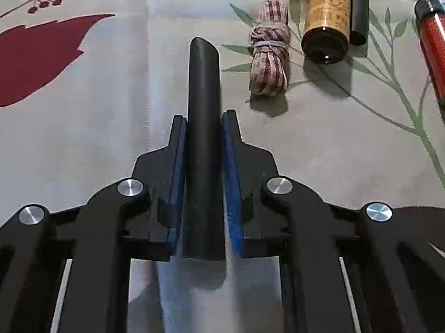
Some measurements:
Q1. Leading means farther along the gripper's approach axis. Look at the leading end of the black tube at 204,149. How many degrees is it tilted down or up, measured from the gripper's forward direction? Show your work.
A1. Ends: upper 204,37; lower 204,260
Axis, lower to upper (right, down, forward): x=-0.03, y=-0.91, z=0.40
Fingers: x=-0.06, y=-0.60, z=0.80
Result: up by 29 degrees

